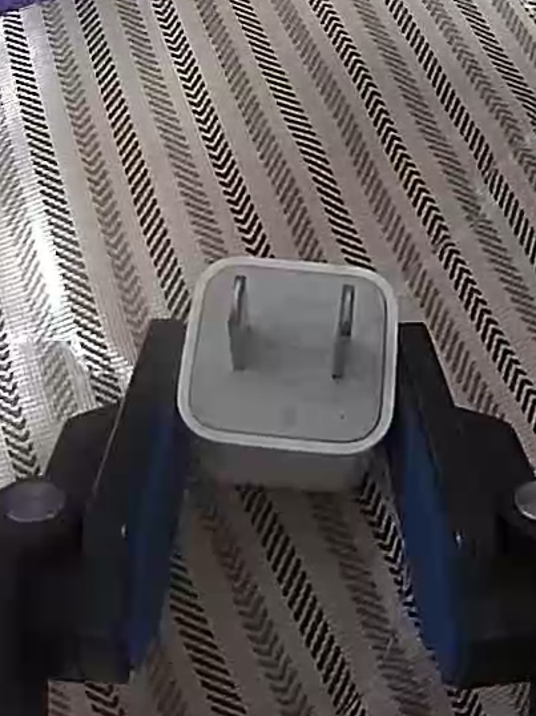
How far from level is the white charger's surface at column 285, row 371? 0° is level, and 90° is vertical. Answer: 4 degrees.
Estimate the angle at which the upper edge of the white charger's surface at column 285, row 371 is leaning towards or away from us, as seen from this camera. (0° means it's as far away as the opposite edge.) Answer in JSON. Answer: {"direction": "away", "degrees": 15}
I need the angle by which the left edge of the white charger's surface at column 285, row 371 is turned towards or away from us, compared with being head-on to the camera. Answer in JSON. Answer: {"direction": "towards", "degrees": 3}
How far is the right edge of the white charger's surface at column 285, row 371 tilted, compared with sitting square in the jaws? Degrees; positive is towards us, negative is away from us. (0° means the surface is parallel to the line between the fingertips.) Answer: -2
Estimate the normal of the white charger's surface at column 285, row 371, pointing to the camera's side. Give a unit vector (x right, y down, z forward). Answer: [0.02, -0.27, -0.96]
